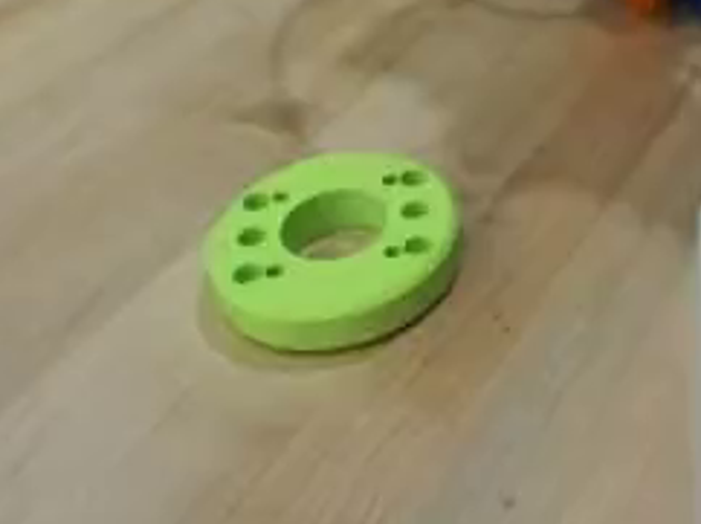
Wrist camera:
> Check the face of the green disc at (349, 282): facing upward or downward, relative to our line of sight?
Up.
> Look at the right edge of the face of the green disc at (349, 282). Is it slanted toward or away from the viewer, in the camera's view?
Toward.
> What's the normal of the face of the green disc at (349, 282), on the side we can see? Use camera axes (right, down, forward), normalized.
x=-0.17, y=-0.71, z=-0.68
